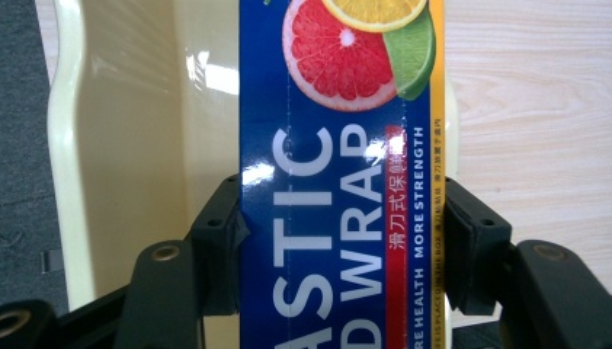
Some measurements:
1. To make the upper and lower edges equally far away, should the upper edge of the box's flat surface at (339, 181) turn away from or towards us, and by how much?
0 degrees
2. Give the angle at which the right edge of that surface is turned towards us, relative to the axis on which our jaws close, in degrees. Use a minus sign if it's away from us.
0
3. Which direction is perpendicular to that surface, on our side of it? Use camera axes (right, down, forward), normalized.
(0.01, -0.02, -1.00)
